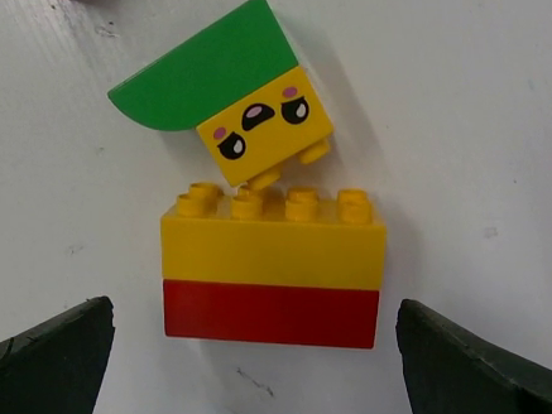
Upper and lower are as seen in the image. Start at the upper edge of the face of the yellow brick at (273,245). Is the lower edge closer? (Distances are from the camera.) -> No
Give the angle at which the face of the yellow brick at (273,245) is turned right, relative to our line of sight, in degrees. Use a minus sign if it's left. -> -4
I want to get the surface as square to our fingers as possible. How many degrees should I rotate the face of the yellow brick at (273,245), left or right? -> Turn it 4° right
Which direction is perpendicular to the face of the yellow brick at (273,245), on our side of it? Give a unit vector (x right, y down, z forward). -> x=-0.06, y=0.22, z=-0.97
